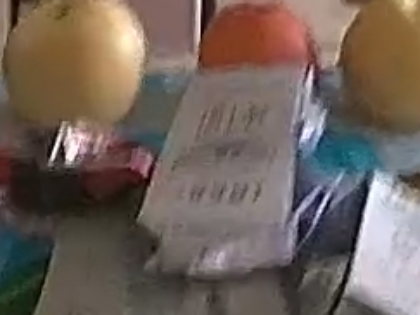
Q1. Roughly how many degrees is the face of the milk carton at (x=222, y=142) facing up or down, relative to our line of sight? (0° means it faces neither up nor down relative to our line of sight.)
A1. Up by 62 deg

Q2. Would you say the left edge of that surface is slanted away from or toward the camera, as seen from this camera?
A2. Away

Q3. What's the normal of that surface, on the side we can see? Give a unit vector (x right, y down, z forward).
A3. x=-0.13, y=-0.87, z=-0.48

